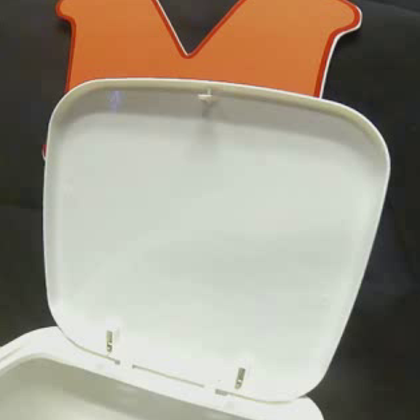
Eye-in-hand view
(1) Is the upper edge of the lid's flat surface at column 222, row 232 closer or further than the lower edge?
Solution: closer
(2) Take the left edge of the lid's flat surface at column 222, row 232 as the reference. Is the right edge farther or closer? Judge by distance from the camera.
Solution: closer
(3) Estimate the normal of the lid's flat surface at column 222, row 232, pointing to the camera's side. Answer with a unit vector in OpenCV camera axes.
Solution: (-0.27, 0.12, -0.95)
